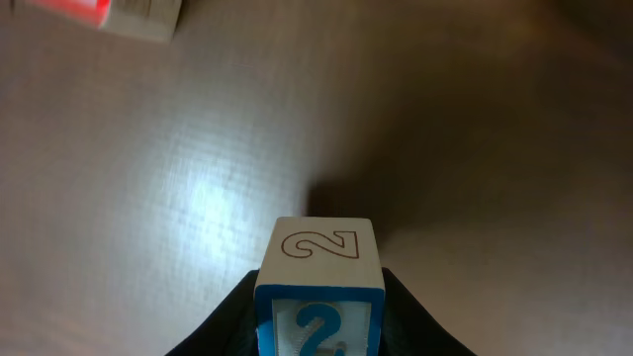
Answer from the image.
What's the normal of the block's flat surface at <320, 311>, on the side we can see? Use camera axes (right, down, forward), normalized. [-0.05, 0.33, -0.94]
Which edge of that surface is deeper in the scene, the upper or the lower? lower
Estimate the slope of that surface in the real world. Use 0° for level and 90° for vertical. 4°
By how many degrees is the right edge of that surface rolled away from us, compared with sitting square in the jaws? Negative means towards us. -3
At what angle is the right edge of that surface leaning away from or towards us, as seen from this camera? towards by 3°
